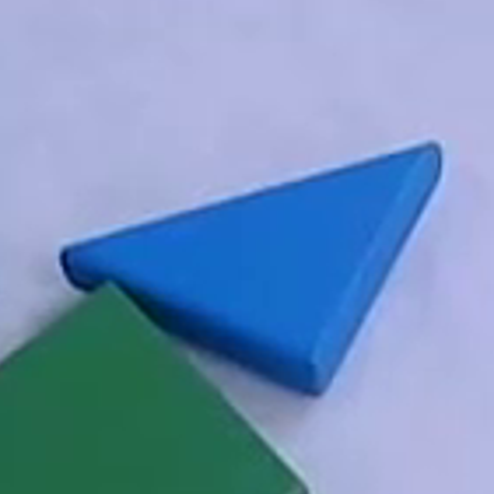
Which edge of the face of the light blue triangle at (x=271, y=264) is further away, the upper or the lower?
The upper edge.
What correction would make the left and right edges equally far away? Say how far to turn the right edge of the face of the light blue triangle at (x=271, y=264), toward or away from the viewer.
Turn it 8° away from the viewer.
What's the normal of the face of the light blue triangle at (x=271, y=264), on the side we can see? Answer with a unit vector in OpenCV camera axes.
x=-0.13, y=-0.58, z=-0.81
